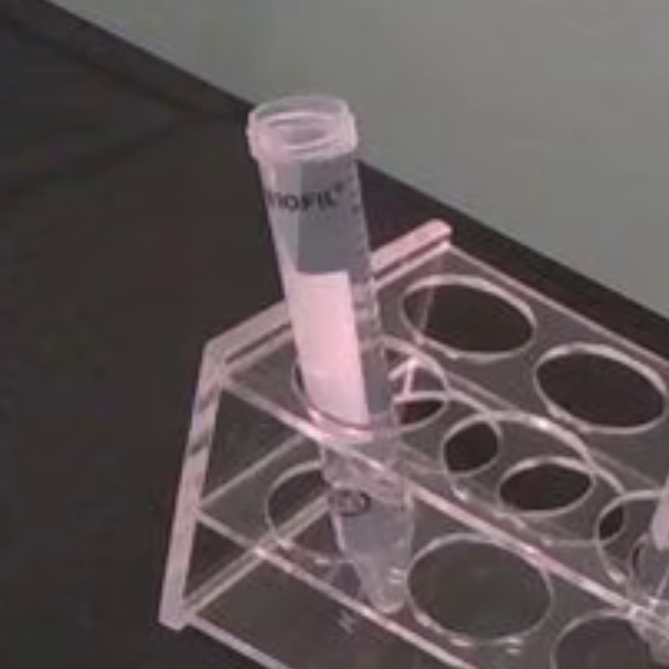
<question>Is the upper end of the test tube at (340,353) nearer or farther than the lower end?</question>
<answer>Nearer.</answer>
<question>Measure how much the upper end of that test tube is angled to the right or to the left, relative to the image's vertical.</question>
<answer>10° to the left.</answer>
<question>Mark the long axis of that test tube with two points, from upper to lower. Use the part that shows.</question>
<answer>(294,98) and (386,611)</answer>
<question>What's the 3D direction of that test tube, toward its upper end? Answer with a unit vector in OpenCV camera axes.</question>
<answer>(-0.15, -0.85, -0.51)</answer>
